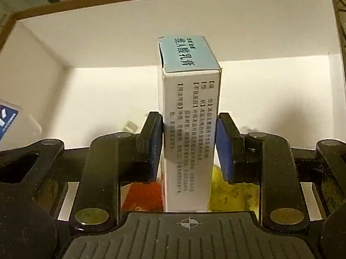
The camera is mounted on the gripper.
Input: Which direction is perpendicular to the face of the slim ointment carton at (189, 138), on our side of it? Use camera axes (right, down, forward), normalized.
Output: (0.10, 0.66, -0.74)
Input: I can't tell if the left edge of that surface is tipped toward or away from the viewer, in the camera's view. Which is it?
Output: toward the viewer
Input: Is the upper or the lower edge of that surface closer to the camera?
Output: the upper edge
